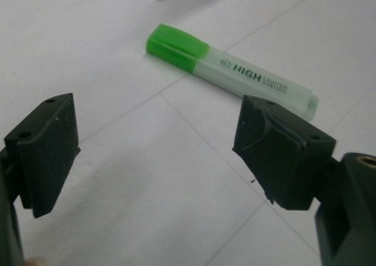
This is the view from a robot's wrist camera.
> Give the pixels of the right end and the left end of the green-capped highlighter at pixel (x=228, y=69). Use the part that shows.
(x=317, y=109) and (x=150, y=35)
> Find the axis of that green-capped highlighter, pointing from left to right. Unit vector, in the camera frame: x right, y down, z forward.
[0.88, 0.47, -0.03]
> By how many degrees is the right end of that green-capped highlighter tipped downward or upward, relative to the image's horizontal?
Down by 24°.
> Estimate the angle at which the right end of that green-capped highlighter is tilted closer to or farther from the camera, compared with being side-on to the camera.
Closer by 1°.
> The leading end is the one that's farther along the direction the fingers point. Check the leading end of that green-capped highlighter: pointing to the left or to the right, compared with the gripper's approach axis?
Left.
